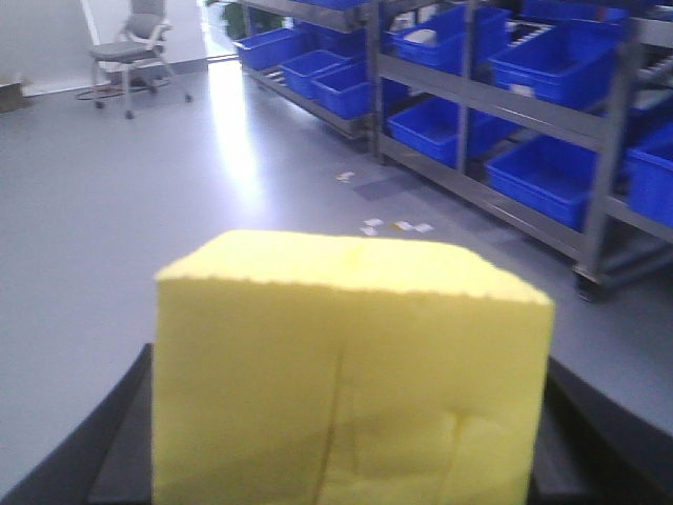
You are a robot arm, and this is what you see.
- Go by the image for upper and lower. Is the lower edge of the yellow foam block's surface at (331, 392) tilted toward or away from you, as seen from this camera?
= Away
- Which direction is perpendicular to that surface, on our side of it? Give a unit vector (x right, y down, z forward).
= (-0.02, 0.21, -0.98)
